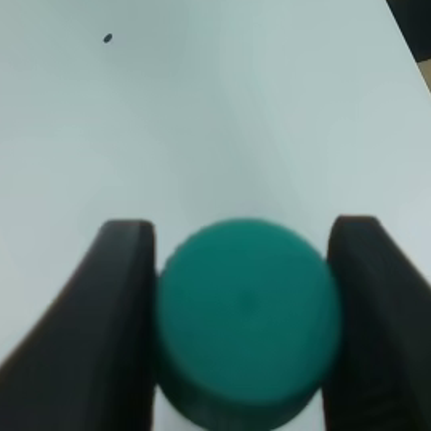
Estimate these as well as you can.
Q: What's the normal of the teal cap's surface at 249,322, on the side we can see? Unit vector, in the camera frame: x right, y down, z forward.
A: x=0.07, y=-0.55, z=-0.83
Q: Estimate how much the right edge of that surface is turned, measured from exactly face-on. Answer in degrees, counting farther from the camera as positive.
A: 6
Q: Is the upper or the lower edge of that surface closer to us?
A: Lower
